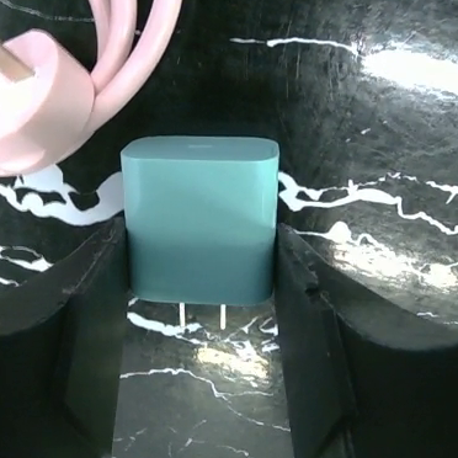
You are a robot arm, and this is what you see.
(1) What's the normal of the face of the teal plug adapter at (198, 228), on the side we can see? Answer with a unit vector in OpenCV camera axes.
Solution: [-0.02, 0.37, -0.93]
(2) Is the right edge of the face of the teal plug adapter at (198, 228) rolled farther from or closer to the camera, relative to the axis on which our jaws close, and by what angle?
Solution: 3 deg closer
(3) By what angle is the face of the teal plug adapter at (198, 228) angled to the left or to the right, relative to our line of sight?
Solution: 5 deg left
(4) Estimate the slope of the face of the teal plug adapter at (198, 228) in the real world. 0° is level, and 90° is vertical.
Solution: 3 deg
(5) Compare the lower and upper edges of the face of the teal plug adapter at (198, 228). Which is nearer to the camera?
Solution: upper
